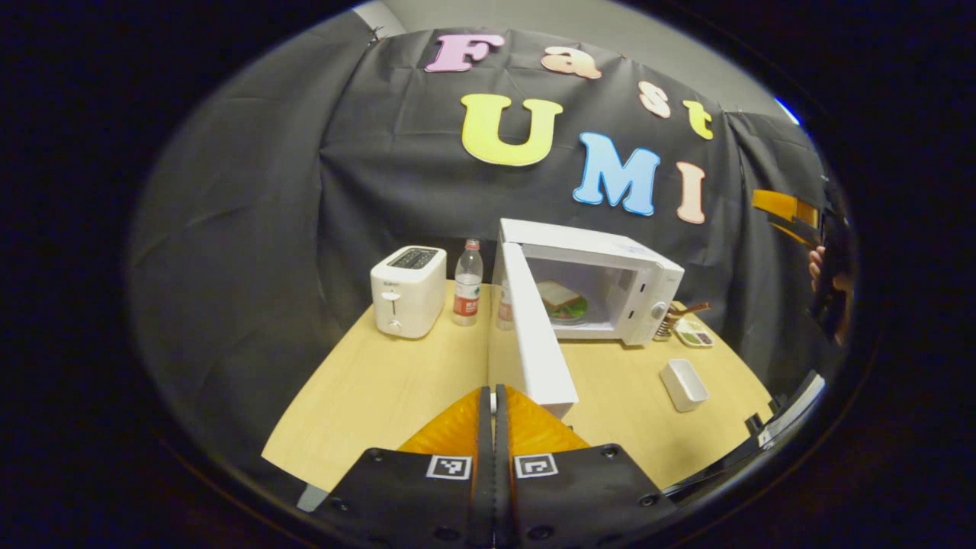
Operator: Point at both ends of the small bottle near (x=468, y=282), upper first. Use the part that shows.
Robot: (x=473, y=238) and (x=464, y=326)
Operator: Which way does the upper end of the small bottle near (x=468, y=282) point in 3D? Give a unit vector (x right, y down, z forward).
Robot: x=0.10, y=-0.98, z=-0.17
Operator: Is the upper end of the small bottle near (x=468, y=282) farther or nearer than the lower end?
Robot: Nearer.
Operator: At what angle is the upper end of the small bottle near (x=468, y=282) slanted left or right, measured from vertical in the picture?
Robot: 6 degrees right.
